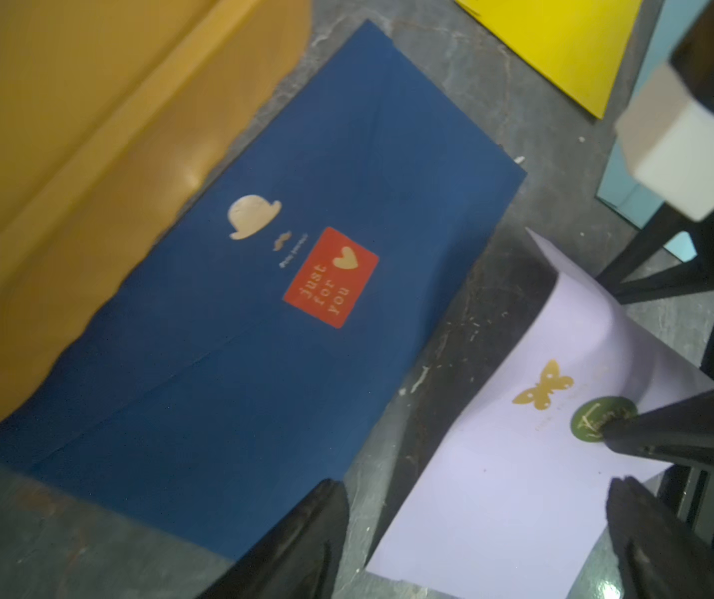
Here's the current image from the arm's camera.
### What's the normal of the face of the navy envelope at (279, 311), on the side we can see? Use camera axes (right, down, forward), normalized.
[0.05, -0.08, -1.00]

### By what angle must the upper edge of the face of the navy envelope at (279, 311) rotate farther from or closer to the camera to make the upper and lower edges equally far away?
Turn it closer to the camera by 3 deg.

